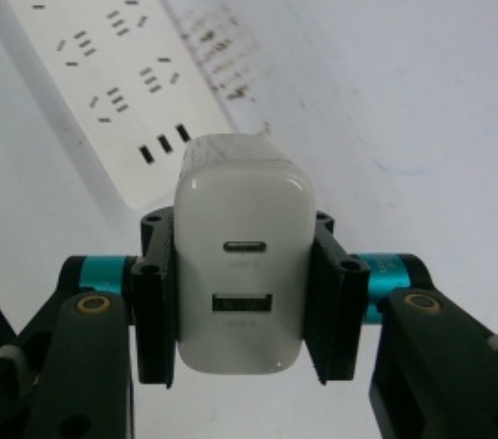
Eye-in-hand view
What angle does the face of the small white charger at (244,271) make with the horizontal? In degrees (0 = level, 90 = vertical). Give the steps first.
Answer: Normal (right, down, forward): (0.13, 0.30, -0.94)
Up: (0.13, 0.10, -0.99)
Result: 12 degrees.
